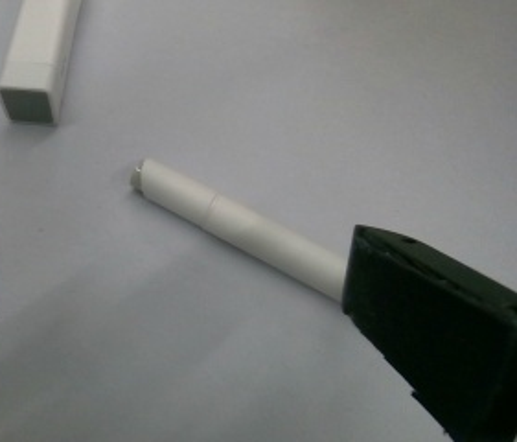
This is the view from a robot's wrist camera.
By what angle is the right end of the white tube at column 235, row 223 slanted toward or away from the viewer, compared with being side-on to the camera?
6 deg away
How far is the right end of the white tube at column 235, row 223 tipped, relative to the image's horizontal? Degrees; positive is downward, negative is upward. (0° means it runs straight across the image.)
28
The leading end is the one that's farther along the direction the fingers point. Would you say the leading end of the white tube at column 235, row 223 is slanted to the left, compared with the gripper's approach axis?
Yes
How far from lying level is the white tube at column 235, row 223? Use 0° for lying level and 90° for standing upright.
4 deg
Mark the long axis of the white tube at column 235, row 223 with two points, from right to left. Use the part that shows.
column 349, row 284 and column 135, row 170
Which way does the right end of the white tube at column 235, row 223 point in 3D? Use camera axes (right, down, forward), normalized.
x=0.87, y=0.48, z=0.15
